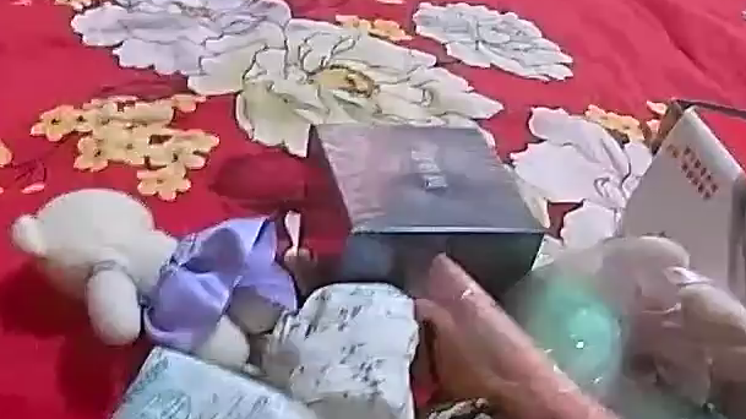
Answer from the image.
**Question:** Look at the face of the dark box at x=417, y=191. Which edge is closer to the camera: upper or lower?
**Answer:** the lower edge

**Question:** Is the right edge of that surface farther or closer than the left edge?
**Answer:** farther

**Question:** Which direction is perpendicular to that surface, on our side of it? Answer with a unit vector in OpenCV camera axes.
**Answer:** x=0.15, y=-0.79, z=-0.59

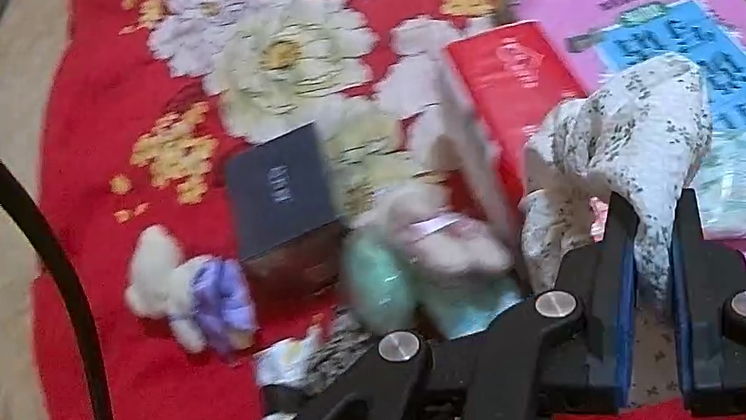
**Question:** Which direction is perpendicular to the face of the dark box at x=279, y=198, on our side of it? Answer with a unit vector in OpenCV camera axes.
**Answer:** x=-0.30, y=-0.43, z=-0.85

